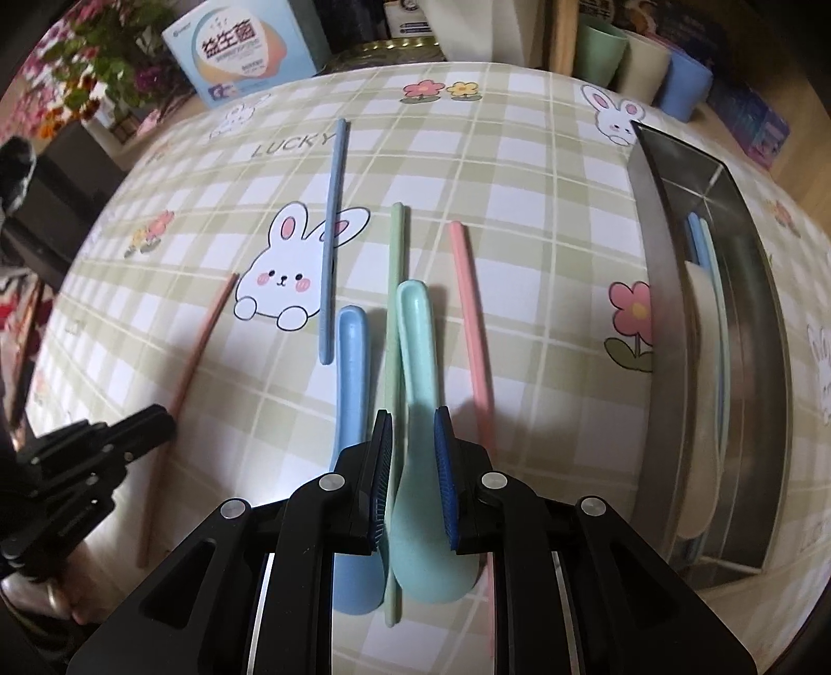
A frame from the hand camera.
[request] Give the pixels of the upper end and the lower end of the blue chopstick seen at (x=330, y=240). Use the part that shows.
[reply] (x=344, y=118) and (x=325, y=364)
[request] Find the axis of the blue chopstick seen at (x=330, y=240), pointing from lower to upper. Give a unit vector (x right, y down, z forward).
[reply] x=-0.09, y=-0.92, z=0.38
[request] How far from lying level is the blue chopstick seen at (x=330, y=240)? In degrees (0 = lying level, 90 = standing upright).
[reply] 0 deg
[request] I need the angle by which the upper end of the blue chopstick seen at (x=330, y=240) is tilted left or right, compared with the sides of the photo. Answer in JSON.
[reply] {"direction": "right", "degrees": 4}
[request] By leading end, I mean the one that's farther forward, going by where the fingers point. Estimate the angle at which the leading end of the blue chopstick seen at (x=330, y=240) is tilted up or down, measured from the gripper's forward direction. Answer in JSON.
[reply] {"direction": "up", "degrees": 54}
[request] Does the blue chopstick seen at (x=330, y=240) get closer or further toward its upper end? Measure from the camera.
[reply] further
